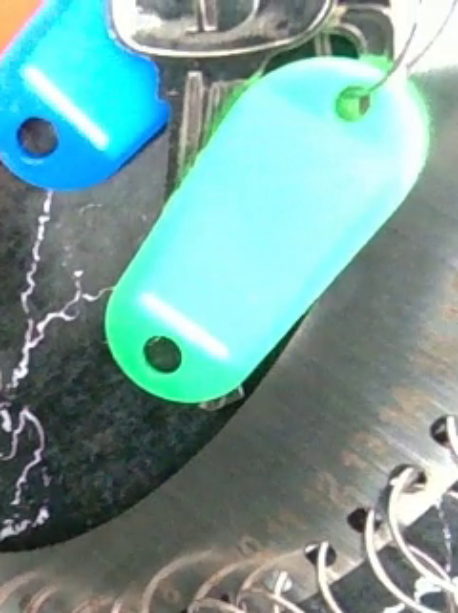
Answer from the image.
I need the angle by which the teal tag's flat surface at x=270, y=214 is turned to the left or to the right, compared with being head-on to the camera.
To the left by 15 degrees
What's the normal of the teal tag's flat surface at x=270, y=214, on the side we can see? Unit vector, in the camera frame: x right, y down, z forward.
(-0.30, 0.19, -0.93)
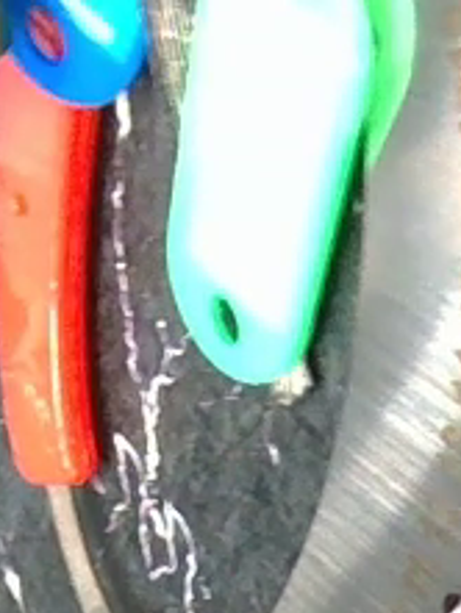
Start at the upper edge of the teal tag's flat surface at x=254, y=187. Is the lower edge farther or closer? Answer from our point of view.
Farther
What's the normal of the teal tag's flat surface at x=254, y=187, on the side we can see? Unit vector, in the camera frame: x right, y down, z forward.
(-0.76, 0.27, -0.60)
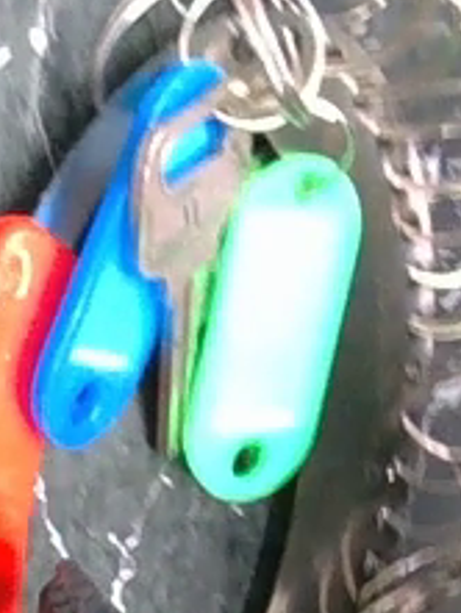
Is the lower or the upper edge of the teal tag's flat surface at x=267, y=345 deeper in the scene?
The lower edge
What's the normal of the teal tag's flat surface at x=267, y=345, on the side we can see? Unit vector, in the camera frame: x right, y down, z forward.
(0.62, 0.29, -0.73)
